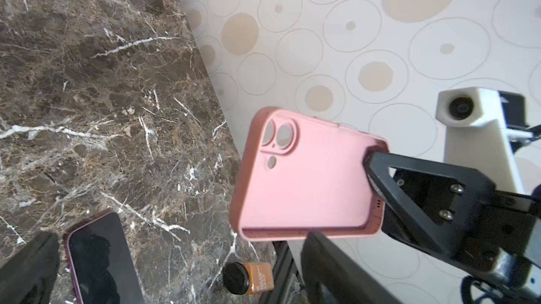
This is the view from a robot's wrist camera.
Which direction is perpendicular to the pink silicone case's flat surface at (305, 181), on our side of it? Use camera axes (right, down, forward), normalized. x=0.69, y=0.28, z=-0.67
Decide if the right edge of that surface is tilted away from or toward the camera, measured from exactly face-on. Away from the camera
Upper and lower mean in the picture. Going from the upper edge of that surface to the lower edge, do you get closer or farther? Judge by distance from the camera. Farther
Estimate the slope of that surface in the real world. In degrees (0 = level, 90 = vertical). 40 deg
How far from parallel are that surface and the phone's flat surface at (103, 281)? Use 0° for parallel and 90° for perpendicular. 37 deg
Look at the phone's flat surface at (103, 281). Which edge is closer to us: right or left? The left edge
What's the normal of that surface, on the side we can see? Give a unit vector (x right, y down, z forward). x=0.90, y=-0.24, z=-0.37
